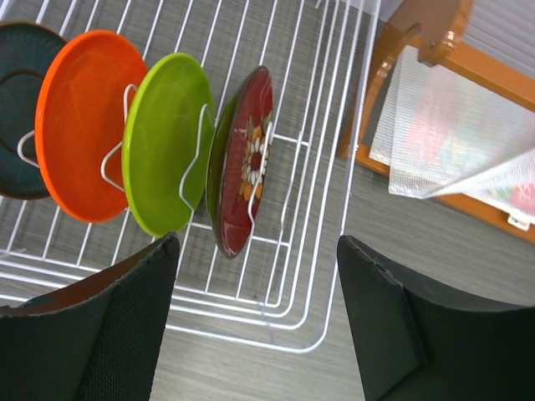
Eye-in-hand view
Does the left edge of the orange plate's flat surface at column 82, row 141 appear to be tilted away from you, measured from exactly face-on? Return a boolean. False
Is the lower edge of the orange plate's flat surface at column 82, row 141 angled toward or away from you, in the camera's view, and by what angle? Away from me by 6°
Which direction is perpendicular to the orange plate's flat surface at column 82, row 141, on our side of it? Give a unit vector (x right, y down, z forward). [0.98, 0.14, -0.17]
